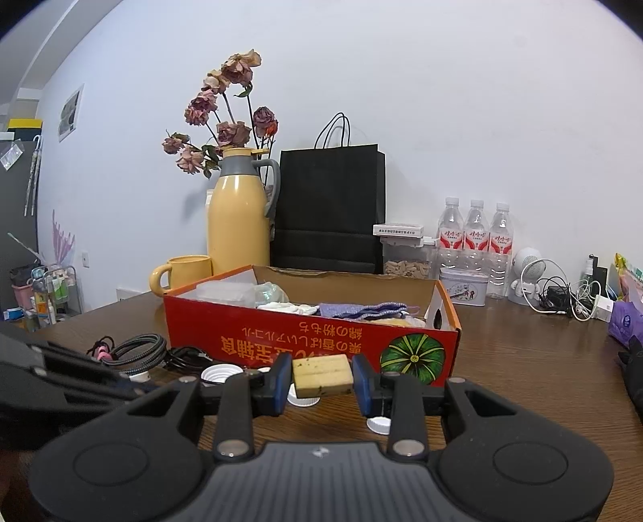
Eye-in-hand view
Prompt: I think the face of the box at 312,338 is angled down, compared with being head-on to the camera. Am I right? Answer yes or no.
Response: Yes.

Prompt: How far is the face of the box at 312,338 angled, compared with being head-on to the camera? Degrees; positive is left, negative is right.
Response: 20

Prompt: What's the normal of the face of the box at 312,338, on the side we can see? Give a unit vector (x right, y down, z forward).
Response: [-0.29, 0.17, -0.94]

